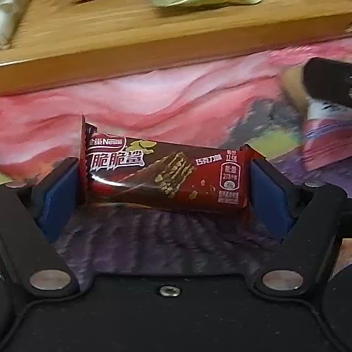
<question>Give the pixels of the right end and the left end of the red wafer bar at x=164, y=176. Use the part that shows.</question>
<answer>x=253, y=185 and x=77, y=165</answer>
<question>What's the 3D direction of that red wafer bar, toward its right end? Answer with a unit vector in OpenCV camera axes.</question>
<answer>x=0.99, y=0.11, z=0.02</answer>
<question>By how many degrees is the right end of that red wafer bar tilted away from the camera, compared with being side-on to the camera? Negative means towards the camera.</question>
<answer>0</answer>
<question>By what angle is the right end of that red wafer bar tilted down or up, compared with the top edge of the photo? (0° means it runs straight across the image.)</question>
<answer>down by 7 deg</answer>
